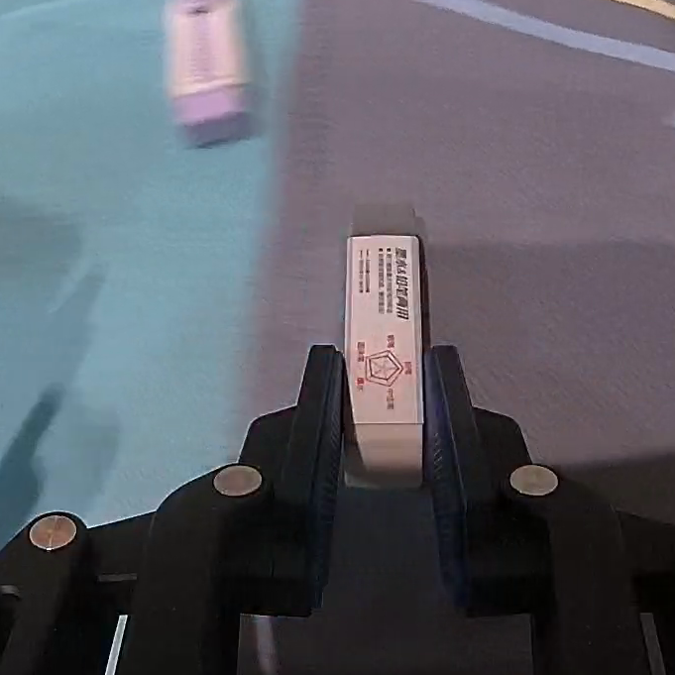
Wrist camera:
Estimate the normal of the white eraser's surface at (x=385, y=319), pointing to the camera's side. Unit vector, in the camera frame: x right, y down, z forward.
(-0.02, -0.53, -0.85)
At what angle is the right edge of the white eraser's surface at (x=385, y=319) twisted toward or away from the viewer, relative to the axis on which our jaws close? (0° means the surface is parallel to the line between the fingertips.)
Away from the viewer by 2 degrees
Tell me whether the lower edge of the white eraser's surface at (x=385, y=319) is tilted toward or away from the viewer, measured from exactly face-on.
Toward the viewer
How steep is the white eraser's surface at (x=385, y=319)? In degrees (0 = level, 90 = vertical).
10 degrees
